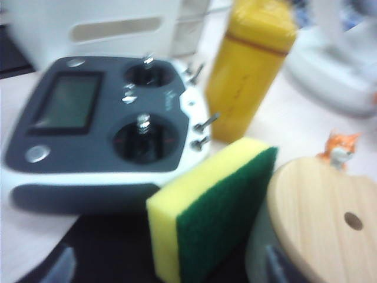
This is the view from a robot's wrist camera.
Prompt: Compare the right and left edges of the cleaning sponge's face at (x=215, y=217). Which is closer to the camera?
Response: the left edge

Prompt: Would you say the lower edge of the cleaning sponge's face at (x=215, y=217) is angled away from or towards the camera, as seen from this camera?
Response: away from the camera

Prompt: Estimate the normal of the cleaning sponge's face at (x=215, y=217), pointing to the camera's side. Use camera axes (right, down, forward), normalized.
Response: (0.67, 0.34, -0.66)

